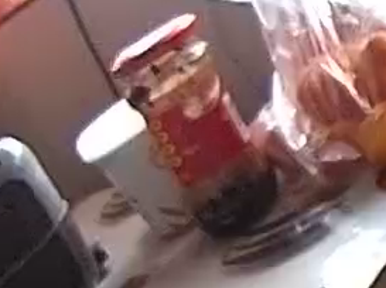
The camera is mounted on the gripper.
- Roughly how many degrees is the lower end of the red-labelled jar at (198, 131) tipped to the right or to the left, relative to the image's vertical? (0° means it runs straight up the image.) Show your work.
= Ends: lower (253, 226); upper (148, 32)
Result: 28 deg right
